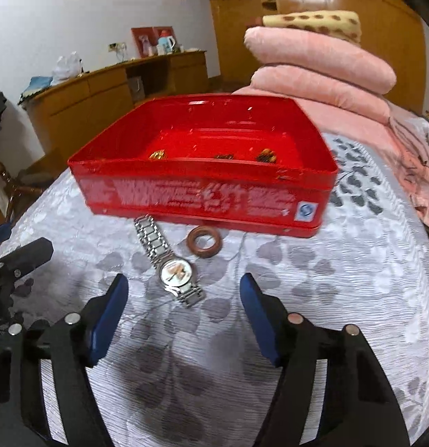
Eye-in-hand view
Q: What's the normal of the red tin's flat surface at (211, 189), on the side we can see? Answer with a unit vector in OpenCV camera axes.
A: x=-0.18, y=0.71, z=-0.68
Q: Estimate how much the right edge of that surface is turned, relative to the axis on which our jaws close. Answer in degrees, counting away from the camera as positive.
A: -16
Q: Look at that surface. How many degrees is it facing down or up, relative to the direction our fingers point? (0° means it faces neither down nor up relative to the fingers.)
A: 34 deg down
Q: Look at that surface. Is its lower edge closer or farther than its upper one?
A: farther
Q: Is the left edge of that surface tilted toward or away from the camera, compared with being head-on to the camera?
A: away
